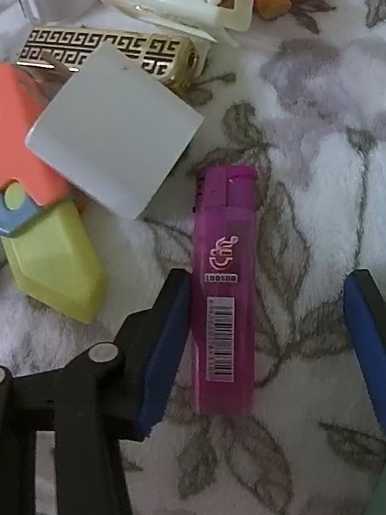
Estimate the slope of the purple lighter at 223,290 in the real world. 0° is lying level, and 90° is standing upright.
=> 3°
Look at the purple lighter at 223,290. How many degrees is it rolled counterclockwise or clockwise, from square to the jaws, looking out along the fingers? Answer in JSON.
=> {"direction": "counterclockwise", "degrees": 1}
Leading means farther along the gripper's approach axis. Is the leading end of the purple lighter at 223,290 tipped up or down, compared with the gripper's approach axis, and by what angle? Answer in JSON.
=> {"direction": "up", "degrees": 61}
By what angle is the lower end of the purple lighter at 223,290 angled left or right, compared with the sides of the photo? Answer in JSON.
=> {"direction": "right", "degrees": 1}
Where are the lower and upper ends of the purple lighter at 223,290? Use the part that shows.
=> 226,413 and 223,165
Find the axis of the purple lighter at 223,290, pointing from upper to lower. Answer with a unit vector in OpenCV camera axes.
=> (-0.01, 1.00, -0.05)
